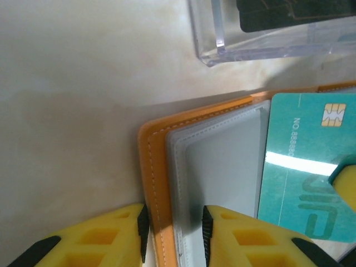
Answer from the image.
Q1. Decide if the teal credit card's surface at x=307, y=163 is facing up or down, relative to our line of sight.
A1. down

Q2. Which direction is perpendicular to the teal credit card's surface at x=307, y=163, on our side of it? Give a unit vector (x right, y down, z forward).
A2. x=-0.09, y=0.31, z=-0.95

